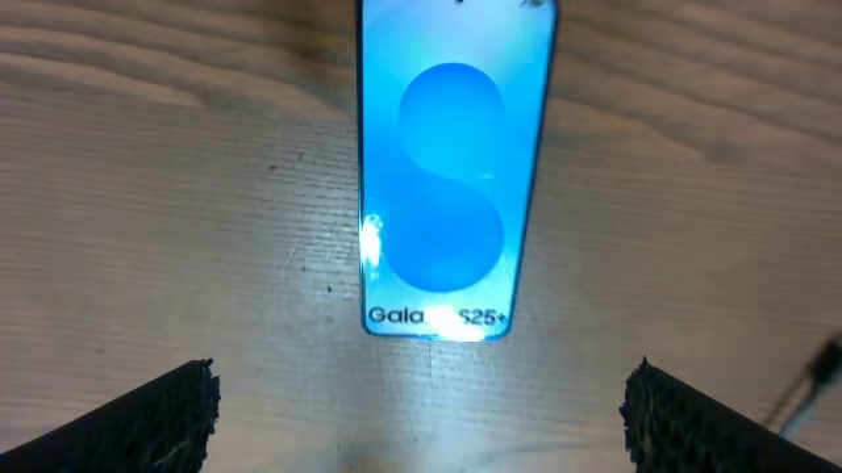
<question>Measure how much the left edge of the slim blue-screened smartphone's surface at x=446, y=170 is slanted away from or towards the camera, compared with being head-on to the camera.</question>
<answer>5 deg towards.</answer>
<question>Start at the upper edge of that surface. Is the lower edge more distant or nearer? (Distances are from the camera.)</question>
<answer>More distant.</answer>
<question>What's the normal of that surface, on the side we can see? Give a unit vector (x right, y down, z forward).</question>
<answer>(0.03, 0.40, -0.91)</answer>
